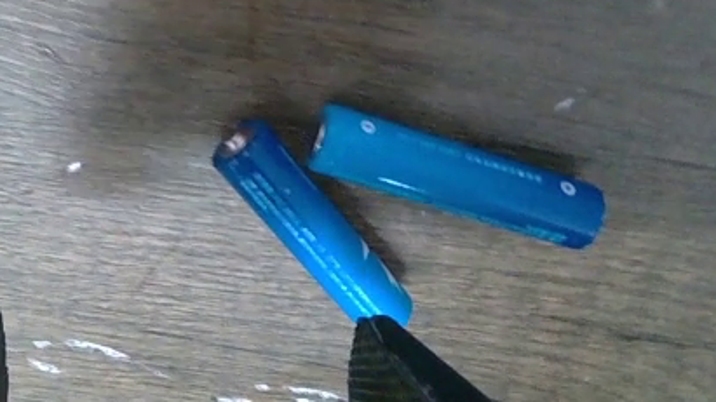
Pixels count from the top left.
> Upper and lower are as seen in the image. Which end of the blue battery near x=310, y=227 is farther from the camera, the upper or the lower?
Lower
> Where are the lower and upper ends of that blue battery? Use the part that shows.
x=398, y=329 and x=229, y=132
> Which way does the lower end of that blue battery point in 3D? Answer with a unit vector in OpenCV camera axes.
[0.52, 0.66, 0.54]
